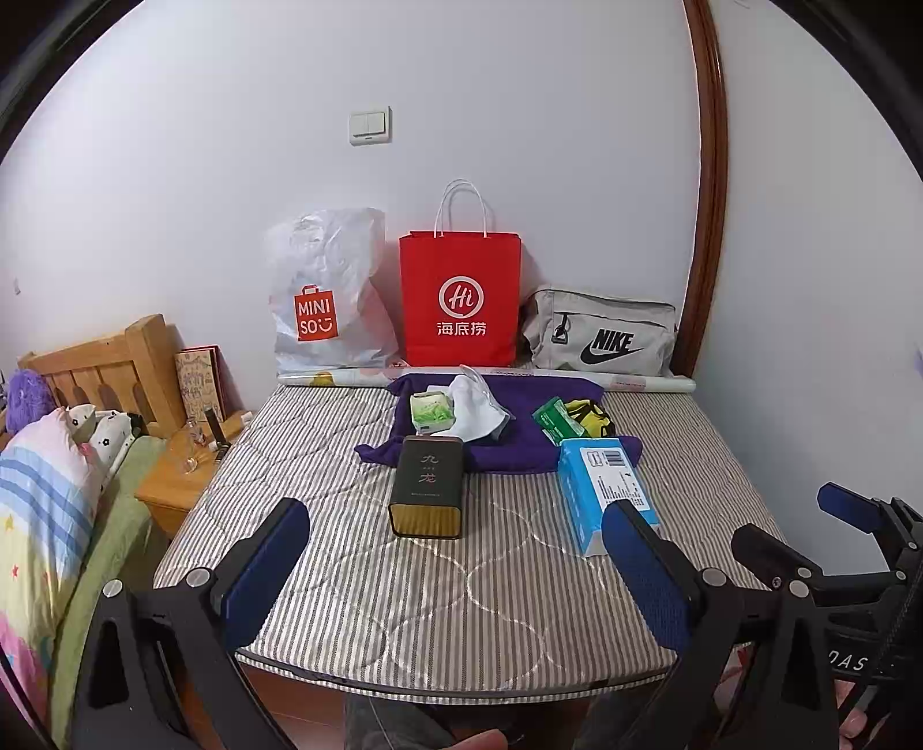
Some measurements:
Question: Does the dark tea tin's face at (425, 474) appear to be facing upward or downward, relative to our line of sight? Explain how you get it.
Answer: Normal (right, down, forward): x=0.02, y=-0.88, z=-0.48
Result: upward

